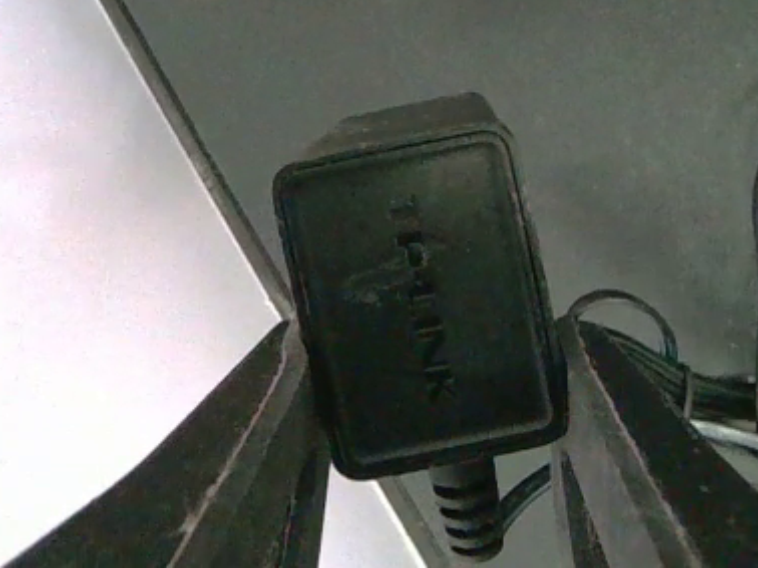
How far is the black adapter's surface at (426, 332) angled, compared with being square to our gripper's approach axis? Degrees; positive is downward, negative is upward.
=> -27
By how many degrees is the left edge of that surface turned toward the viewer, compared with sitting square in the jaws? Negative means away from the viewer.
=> 0
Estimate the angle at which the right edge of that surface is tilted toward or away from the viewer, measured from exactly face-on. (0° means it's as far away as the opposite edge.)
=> toward the viewer by 2°
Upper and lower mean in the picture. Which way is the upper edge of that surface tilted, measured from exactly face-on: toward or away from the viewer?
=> toward the viewer
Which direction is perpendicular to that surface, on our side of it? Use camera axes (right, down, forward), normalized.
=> [-0.08, 0.20, -0.98]
